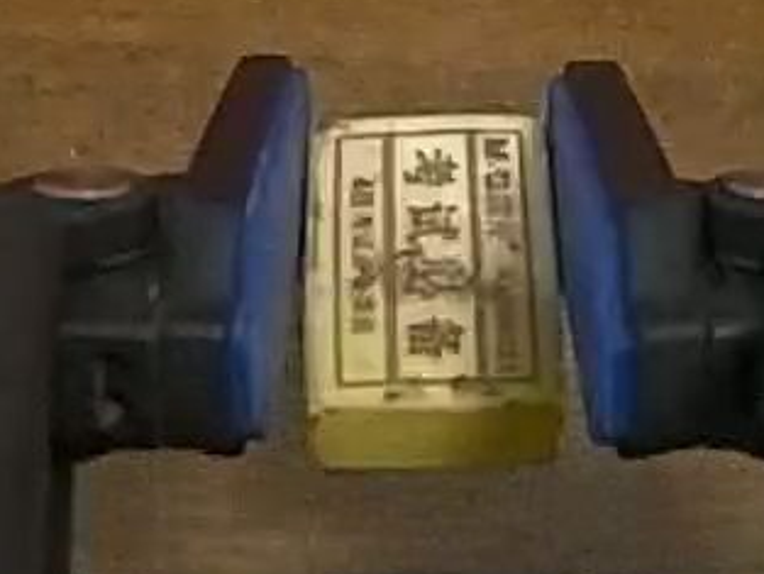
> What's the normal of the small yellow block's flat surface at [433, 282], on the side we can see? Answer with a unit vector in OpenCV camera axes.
(-0.07, -0.53, -0.85)
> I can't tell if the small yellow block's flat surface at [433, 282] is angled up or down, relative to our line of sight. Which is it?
Up.
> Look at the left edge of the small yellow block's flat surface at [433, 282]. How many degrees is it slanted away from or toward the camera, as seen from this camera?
Away by 3 degrees.
